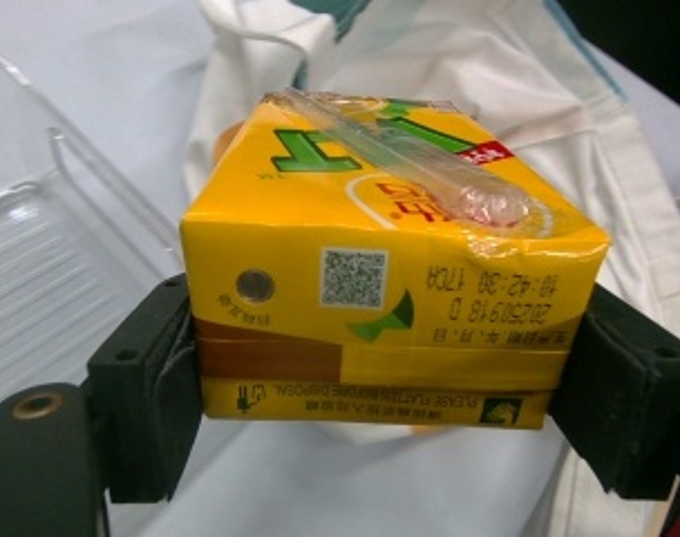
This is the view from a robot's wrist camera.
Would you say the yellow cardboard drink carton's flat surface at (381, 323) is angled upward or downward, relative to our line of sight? Down
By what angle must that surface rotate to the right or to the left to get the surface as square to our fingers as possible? Turn it 3 degrees right
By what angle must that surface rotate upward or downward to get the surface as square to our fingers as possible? Turn it 10 degrees up
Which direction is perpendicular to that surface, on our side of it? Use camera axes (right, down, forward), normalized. [-0.02, 0.45, -0.89]
